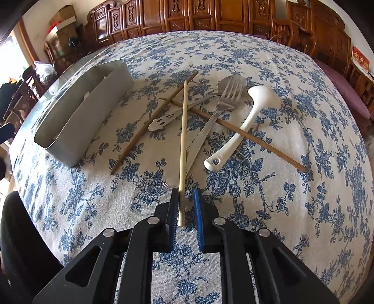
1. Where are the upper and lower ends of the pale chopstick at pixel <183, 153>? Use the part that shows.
<186, 80> and <180, 226>
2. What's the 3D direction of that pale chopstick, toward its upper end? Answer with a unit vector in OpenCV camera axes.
x=0.02, y=-0.86, z=0.50
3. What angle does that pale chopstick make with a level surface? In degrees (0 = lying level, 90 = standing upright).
0 degrees
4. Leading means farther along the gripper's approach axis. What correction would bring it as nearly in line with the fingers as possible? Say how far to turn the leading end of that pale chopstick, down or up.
turn it 47 degrees down
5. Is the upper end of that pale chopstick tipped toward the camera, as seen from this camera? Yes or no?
no
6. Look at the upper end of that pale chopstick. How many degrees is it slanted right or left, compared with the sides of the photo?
2 degrees right
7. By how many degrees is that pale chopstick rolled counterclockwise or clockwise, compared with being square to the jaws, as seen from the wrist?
2 degrees clockwise
